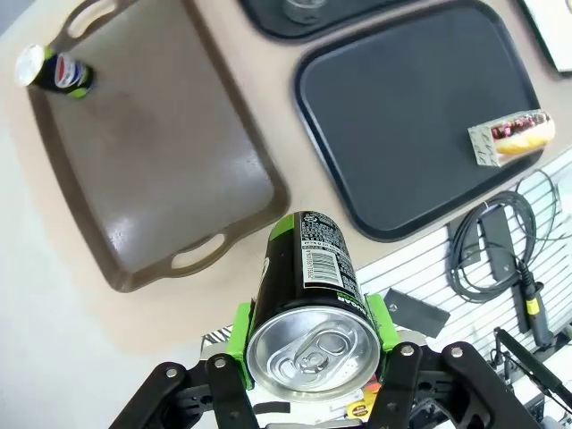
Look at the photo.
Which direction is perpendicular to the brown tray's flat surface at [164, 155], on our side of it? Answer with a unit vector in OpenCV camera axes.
[-0.02, 0.19, -0.98]

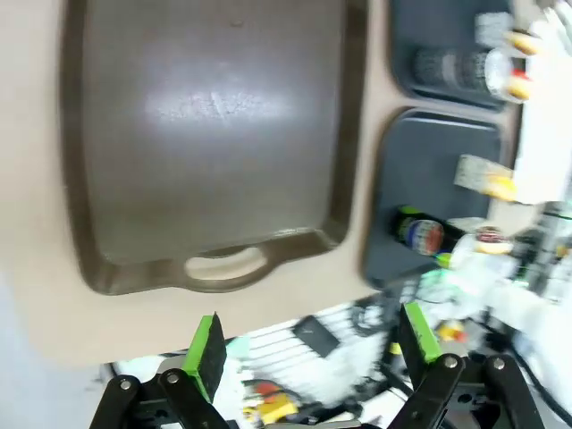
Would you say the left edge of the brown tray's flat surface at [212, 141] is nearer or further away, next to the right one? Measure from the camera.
Nearer.

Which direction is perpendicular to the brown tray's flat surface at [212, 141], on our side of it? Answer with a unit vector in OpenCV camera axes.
[0.44, 0.34, -0.83]

